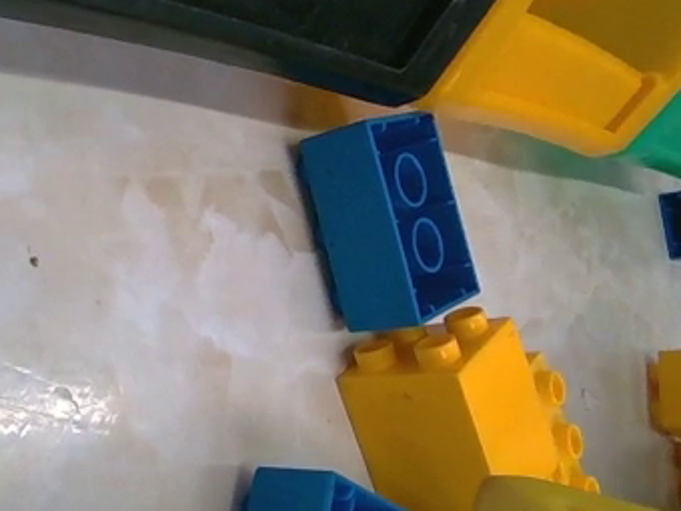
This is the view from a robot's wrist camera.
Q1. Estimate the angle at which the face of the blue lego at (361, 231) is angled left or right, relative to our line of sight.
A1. 32° left

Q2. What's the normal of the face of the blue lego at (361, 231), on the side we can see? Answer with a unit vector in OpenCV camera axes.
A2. x=-0.54, y=0.19, z=-0.82

